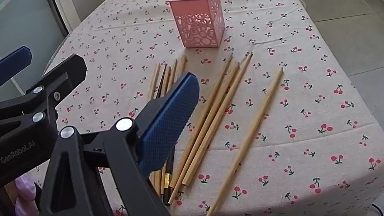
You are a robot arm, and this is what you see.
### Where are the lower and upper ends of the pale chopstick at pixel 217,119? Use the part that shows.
185,185 and 252,52

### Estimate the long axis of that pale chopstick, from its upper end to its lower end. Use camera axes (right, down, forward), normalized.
[-0.48, 0.78, -0.41]

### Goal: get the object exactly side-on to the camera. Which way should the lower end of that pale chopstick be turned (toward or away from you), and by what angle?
Turn it 27° away from me

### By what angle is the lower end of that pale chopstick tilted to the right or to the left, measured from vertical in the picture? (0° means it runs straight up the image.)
27° to the left

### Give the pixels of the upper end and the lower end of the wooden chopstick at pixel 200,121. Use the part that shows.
233,54 and 171,188

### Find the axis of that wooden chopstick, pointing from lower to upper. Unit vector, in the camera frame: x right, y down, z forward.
[0.43, -0.80, 0.43]

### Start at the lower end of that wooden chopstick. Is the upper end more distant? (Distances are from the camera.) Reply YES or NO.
YES

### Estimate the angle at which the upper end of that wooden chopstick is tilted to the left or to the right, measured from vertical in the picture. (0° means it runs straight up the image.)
25° to the right

